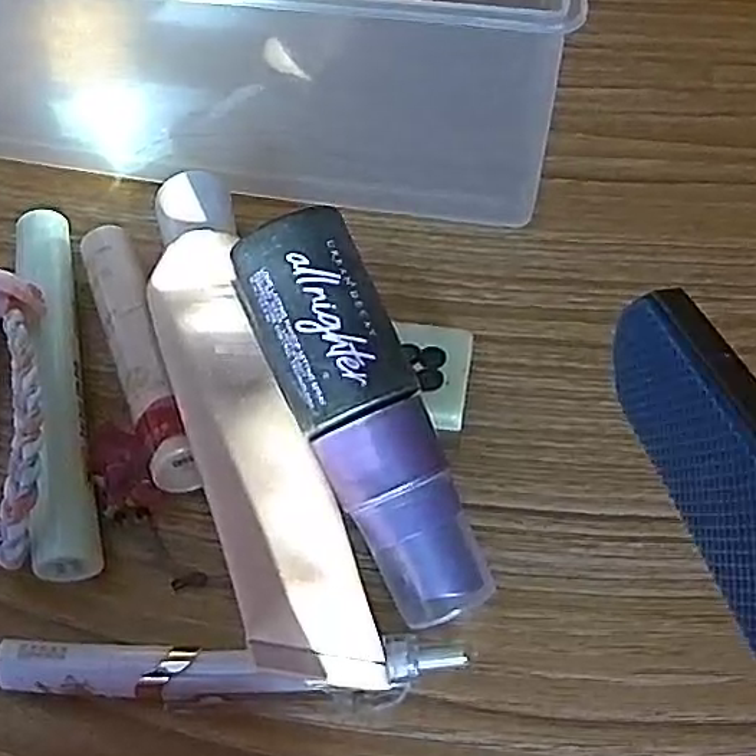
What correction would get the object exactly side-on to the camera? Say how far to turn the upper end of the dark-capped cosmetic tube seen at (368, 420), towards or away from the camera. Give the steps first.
Ends: upper (281, 217); lower (455, 620)
Axis, lower to upper (right, down, forward): x=-0.40, y=-0.91, z=0.08
Result: Turn it towards the camera by 2 degrees.
